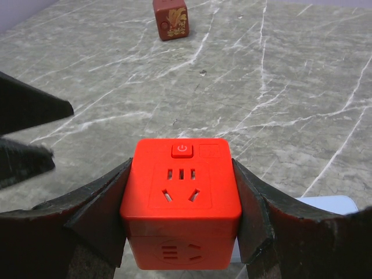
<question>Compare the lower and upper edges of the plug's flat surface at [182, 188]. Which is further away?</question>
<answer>upper</answer>
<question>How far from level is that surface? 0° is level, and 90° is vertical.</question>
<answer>13°</answer>
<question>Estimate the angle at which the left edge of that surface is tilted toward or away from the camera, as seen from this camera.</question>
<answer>away by 2°</answer>
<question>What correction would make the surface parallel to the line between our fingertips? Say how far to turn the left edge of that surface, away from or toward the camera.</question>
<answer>0°</answer>
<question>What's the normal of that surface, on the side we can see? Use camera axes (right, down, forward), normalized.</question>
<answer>[-0.02, -0.76, -0.64]</answer>
